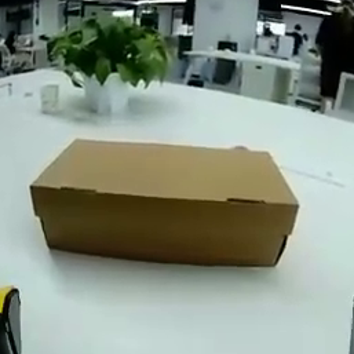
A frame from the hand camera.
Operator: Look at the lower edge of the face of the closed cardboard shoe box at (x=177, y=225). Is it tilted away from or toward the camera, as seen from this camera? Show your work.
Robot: Normal (right, down, forward): (-0.05, 0.50, -0.87)
Result: Away from the camera
